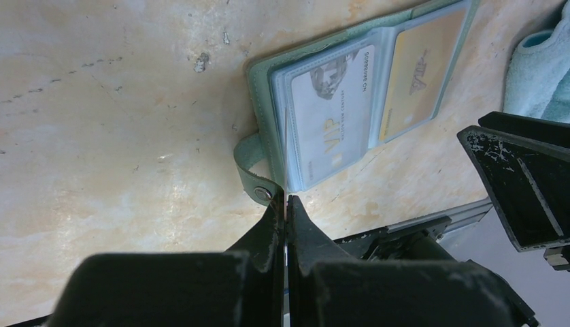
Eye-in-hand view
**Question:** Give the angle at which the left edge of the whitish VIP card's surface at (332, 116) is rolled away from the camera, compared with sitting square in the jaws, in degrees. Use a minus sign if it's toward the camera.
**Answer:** -31

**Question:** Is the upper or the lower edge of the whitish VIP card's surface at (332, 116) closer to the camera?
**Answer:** upper

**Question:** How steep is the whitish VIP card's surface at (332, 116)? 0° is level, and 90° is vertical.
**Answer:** 3°

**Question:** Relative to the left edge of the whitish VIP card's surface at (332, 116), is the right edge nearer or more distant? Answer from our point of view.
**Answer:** more distant

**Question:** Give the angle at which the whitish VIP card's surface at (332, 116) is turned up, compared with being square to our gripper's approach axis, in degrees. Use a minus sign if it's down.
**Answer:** 10

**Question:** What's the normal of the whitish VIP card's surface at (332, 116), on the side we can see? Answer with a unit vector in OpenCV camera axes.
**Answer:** x=0.51, y=0.55, z=-0.66

